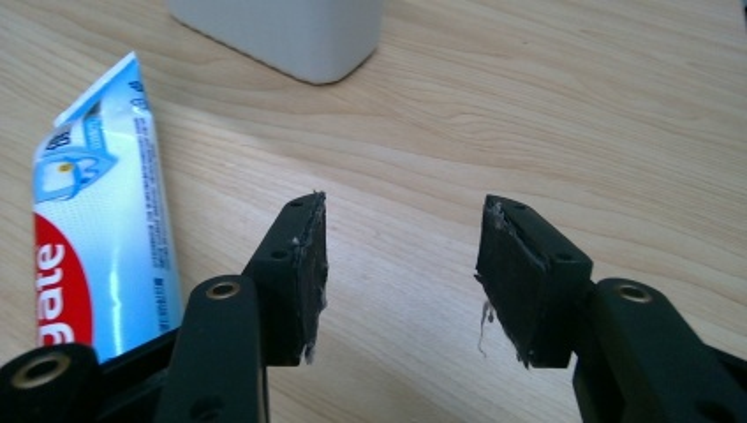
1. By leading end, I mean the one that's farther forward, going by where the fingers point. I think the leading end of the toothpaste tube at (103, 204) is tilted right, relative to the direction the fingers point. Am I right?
no
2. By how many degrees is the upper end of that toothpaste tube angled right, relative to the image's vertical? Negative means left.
2
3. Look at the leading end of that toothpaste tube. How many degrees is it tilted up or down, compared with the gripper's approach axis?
37° up
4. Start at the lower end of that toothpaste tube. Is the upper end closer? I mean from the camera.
no
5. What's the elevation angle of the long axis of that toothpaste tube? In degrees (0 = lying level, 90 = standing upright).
3°
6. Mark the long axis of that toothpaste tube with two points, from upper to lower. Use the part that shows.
(109, 49) and (97, 361)
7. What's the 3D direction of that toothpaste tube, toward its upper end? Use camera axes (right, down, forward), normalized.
(-0.35, -0.77, 0.54)
